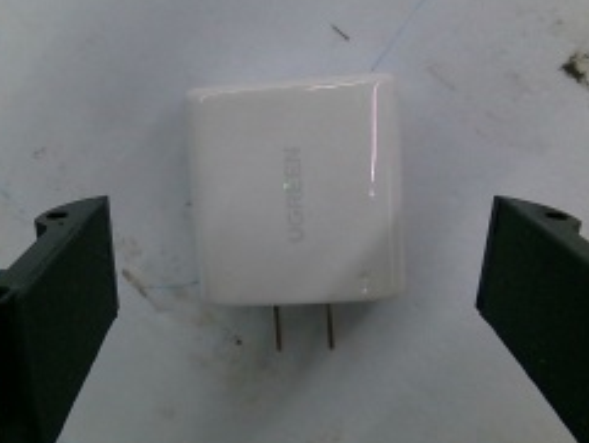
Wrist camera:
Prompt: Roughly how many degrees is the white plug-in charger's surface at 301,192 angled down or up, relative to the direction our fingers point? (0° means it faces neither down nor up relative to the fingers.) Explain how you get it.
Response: Normal (right, down, forward): x=-0.03, y=0.16, z=-0.99
Fingers: x=-0.08, y=-0.29, z=0.95
Result: 8 deg up

